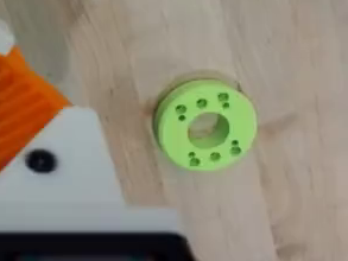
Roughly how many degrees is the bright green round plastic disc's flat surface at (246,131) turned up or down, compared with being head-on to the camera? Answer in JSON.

{"direction": "down", "degrees": 28}

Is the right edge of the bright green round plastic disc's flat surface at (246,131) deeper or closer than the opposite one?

Deeper.

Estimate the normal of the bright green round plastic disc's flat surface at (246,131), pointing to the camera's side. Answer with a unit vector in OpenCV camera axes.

x=0.35, y=0.43, z=-0.83

